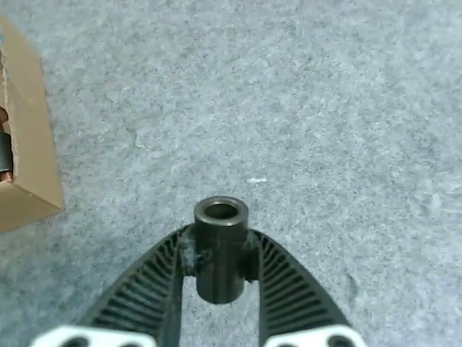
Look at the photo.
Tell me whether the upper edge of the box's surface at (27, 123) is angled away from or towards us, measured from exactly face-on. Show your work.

Normal (right, down, forward): (0.94, -0.33, 0.09)
Result: away from us

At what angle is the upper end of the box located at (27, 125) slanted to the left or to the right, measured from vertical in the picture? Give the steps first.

Ends: upper (16, 15); lower (39, 227)
Result: 6° to the left

